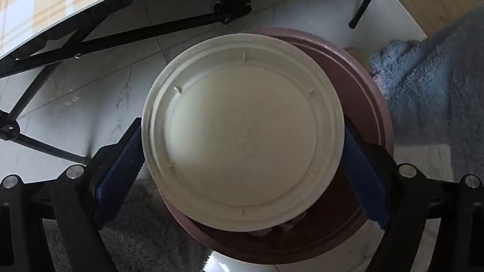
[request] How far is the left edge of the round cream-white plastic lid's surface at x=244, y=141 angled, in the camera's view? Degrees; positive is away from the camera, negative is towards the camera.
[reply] 2
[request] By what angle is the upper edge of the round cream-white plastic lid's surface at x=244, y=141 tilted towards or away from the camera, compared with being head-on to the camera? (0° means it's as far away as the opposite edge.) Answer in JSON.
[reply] {"direction": "away", "degrees": 2}
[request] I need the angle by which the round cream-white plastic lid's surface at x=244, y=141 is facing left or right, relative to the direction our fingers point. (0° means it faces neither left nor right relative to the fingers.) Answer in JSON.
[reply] {"direction": "left", "degrees": 5}
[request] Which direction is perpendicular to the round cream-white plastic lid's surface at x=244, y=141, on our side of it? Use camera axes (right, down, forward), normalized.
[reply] [-0.05, -0.06, -1.00]
